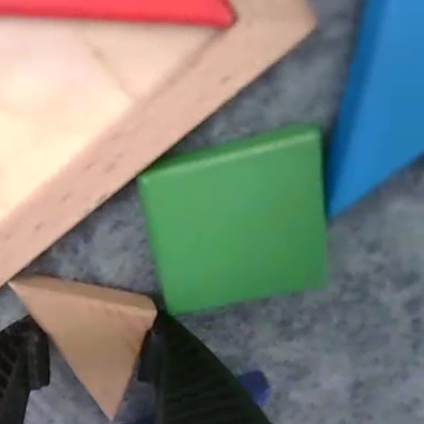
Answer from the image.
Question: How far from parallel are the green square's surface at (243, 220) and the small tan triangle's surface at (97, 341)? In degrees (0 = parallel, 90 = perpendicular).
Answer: 1°

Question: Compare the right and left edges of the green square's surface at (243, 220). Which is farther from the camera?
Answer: right

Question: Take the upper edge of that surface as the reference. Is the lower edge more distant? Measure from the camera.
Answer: yes

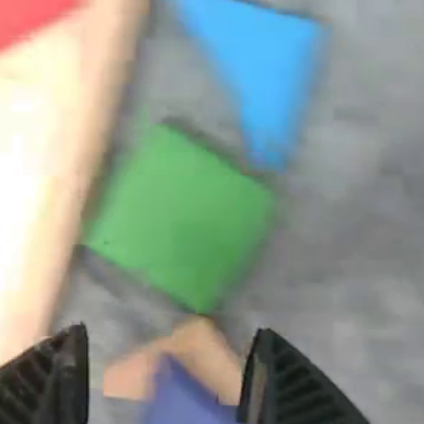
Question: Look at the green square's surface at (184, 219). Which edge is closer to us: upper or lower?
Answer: upper

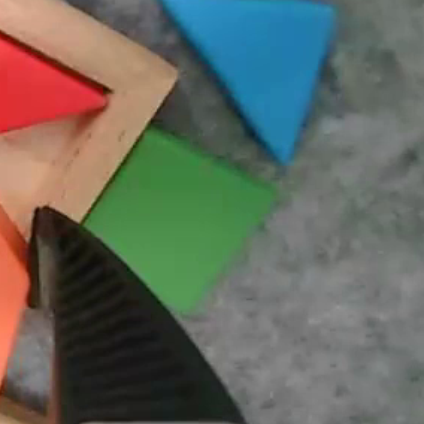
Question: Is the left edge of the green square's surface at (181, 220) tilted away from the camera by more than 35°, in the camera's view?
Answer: no

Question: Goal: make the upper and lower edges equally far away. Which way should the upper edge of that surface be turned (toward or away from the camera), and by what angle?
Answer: turn it away from the camera by 31°

